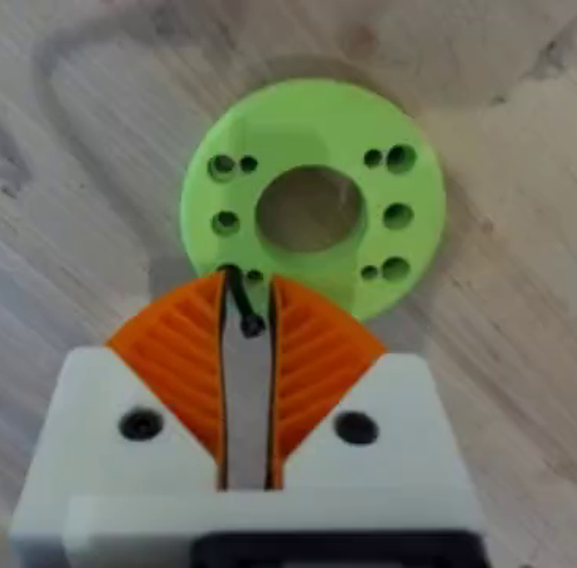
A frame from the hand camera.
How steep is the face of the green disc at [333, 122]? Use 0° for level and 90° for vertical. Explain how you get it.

Normal (right, down, forward): [0.05, 0.39, -0.92]
Up: [0.05, 0.40, -0.92]
Result: 0°

